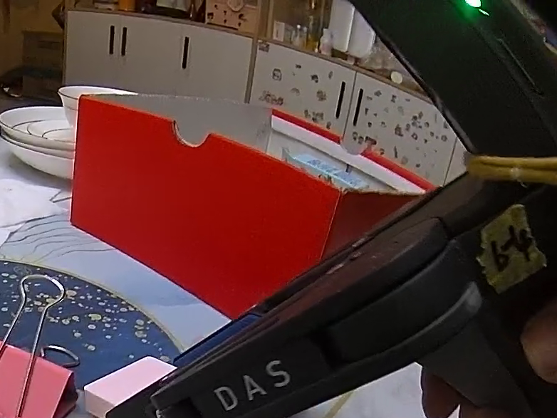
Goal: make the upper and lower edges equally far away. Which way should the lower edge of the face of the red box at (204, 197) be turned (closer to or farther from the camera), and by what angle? turn it closer to the camera by 7°
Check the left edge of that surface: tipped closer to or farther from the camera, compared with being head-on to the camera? farther from the camera
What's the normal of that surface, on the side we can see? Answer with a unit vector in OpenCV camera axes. (-0.49, 0.09, -0.87)
